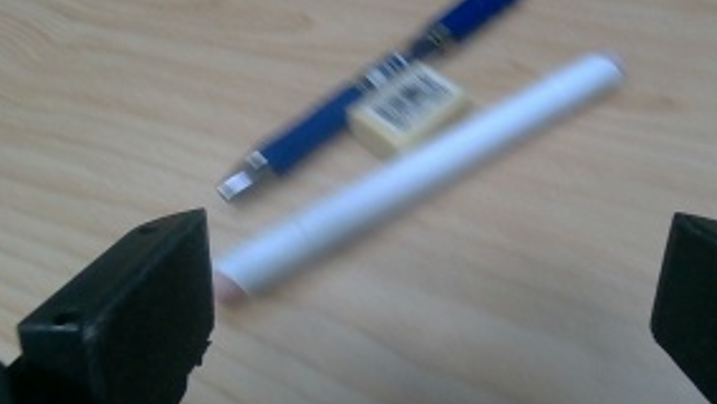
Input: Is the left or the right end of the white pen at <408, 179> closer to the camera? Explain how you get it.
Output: Ends: left <212, 291>; right <617, 60>
Axis, right to left (right, down, forward): [-0.83, 0.47, -0.28]
Result: The left end
